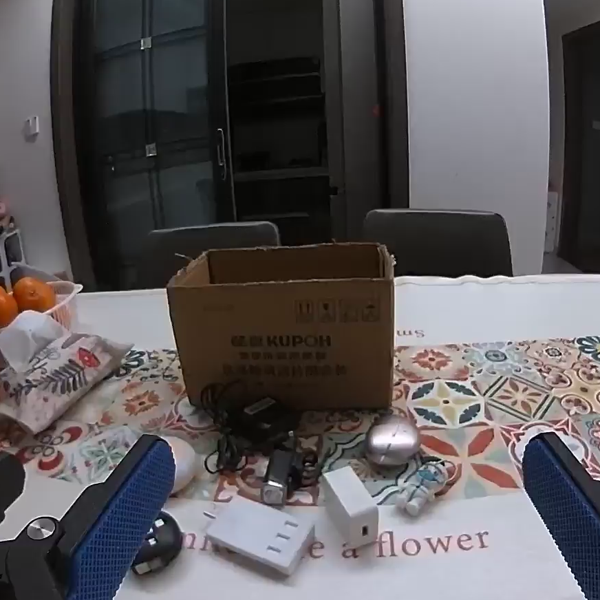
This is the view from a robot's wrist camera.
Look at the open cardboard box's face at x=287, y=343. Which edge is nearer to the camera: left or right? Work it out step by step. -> Normal (right, down, forward): x=-0.13, y=0.37, z=-0.92
Result: right
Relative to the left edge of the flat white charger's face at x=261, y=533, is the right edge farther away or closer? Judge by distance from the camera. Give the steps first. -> Normal (right, down, forward): x=-0.07, y=-0.93, z=-0.37
Result: closer
